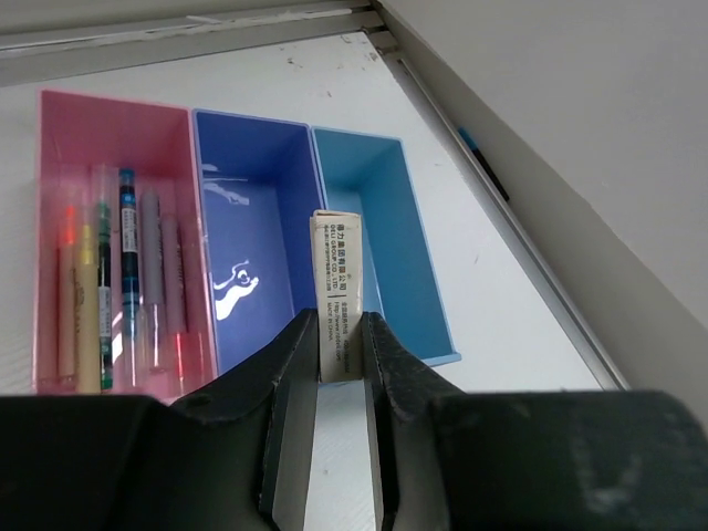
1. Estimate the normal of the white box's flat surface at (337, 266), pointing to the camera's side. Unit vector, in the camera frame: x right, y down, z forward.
x=0.19, y=0.02, z=-0.98
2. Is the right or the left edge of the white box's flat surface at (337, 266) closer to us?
left
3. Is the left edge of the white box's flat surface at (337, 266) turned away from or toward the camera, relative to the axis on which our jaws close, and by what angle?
toward by 11°
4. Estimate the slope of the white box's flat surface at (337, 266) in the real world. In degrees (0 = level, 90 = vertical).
28°
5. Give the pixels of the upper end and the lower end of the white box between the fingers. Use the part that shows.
(339, 210) and (338, 382)
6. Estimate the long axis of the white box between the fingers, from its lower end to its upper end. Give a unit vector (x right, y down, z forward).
x=0.00, y=-1.00, z=-0.08
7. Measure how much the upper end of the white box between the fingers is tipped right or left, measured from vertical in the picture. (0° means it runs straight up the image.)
0°
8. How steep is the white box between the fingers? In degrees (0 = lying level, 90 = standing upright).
25°
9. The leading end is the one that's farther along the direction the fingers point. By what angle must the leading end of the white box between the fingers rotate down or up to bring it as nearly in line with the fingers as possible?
turn it down by 44°
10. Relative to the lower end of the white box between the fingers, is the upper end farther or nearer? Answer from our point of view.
nearer
